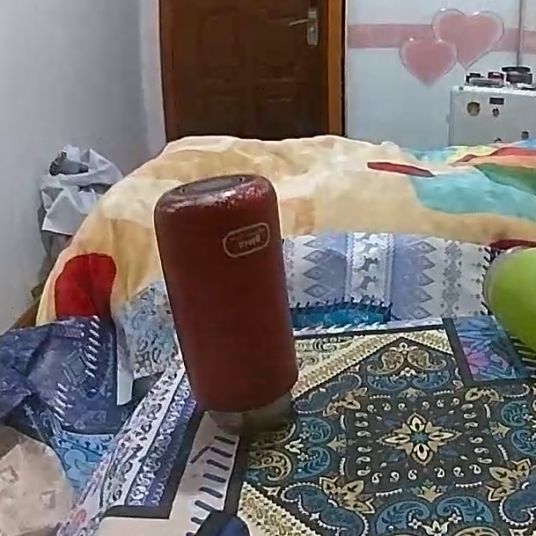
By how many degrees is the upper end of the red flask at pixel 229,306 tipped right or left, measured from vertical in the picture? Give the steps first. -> Ends: upper 212,177; lower 254,435
Result: 9 deg left
